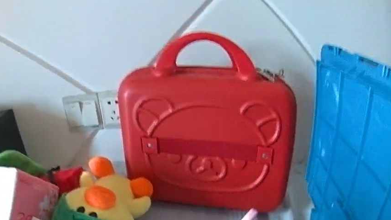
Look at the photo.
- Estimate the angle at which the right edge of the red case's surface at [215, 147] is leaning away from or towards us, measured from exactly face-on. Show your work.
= Normal (right, down, forward): [-0.07, 0.24, -0.97]
Result: 1 degree towards
